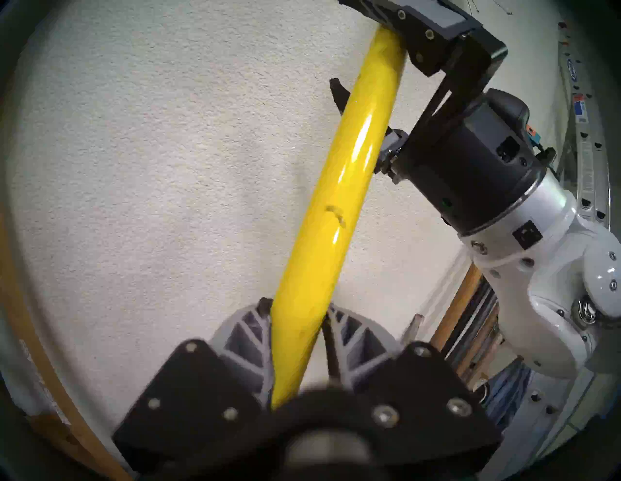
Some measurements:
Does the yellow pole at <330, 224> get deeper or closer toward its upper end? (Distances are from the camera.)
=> Deeper.
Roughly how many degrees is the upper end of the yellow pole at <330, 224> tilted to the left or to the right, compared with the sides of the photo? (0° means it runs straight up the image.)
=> To the right by 19°.
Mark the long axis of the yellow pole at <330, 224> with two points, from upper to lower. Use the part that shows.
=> <395, 31> and <267, 405>
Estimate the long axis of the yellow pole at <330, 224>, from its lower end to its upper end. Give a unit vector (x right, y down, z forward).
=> x=0.33, y=-0.94, z=0.10
